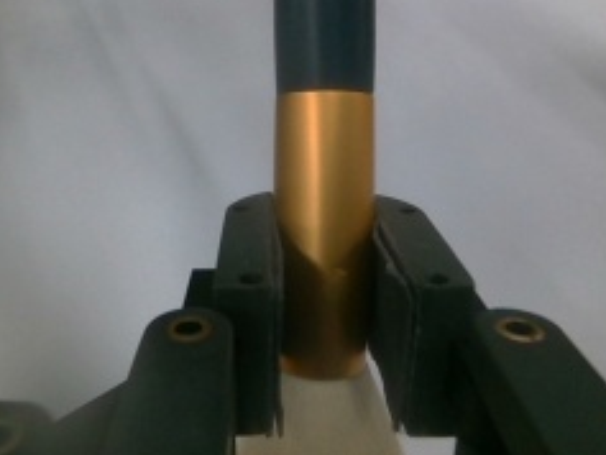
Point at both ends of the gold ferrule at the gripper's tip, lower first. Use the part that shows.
column 328, row 377 and column 320, row 91
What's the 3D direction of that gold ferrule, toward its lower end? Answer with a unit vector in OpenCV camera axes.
(0.03, 0.98, 0.18)
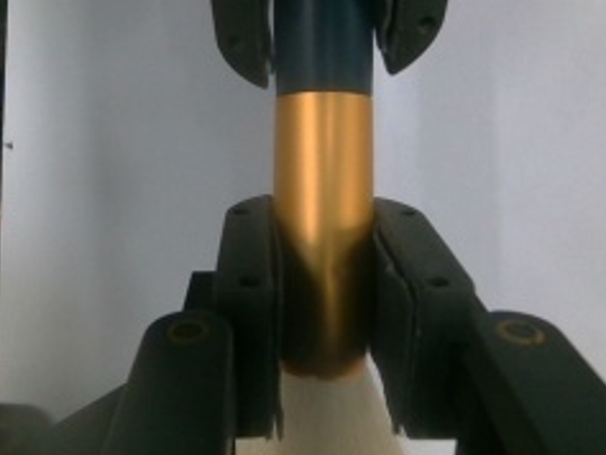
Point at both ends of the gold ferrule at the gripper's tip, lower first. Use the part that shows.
column 326, row 376 and column 322, row 93
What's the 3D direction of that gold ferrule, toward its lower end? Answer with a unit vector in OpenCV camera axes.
(0.01, 1.00, 0.04)
